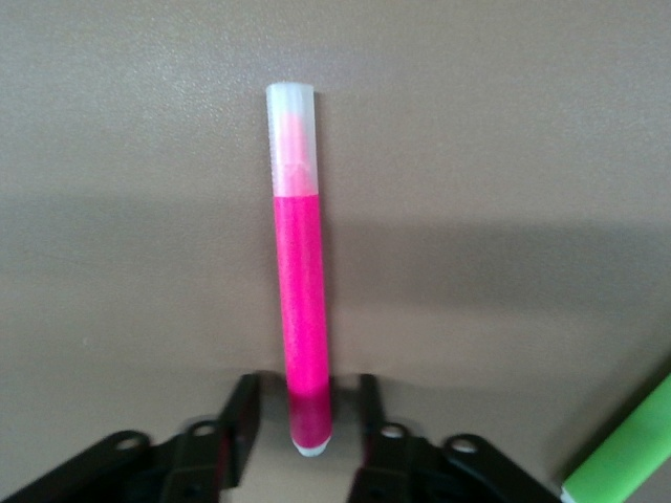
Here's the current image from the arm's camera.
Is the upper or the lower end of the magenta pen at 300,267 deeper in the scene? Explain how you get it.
Ends: upper 289,83; lower 311,455
Axis, lower to upper (right, down, forward): x=-0.04, y=-0.98, z=-0.18
Result: Lower.
